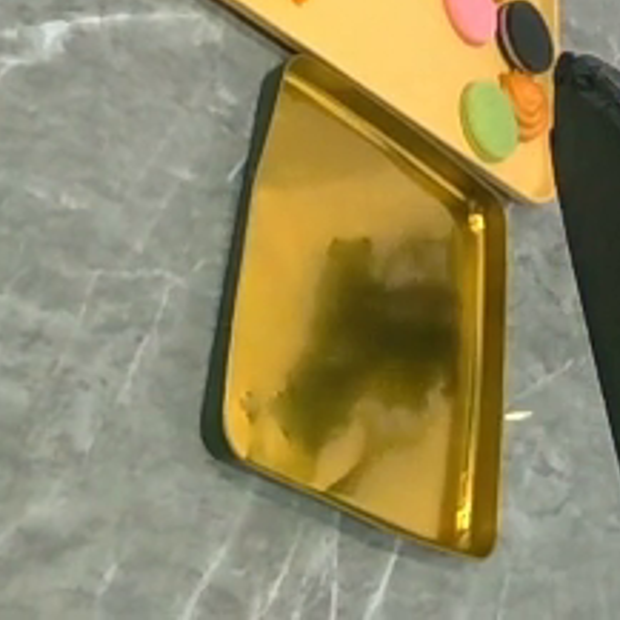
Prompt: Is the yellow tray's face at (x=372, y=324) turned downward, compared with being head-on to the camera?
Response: No

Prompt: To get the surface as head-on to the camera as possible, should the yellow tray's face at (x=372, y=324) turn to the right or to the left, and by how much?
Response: Turn it left by 52 deg

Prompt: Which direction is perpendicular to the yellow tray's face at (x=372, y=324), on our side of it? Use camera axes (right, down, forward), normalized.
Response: x=0.75, y=-0.12, z=-0.66

